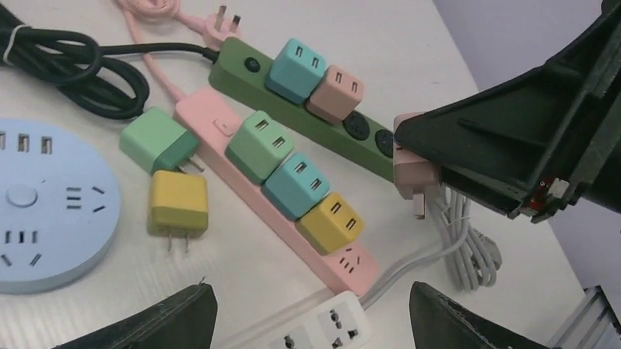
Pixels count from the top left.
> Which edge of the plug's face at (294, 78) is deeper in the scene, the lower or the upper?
the lower edge
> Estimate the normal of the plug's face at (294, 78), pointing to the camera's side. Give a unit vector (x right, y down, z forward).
(-0.16, 0.78, -0.60)
